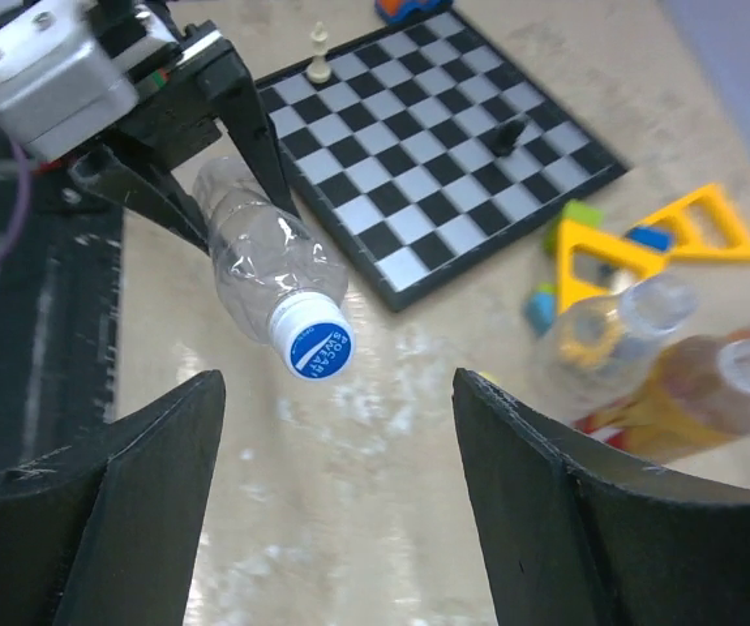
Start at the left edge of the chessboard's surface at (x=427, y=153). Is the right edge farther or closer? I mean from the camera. farther
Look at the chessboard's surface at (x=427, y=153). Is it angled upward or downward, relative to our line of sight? up
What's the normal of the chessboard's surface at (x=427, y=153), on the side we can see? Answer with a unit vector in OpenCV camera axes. x=0.10, y=-0.43, z=-0.90
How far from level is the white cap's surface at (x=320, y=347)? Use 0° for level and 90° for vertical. 51 deg
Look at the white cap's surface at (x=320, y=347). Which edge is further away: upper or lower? lower
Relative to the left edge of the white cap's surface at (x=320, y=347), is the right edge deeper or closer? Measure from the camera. deeper
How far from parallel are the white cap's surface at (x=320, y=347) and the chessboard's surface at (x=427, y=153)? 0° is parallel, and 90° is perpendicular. 51 deg
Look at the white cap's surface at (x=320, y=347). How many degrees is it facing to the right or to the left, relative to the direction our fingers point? right by 20 deg
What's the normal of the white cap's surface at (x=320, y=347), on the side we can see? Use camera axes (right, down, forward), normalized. x=0.36, y=0.39, z=-0.84
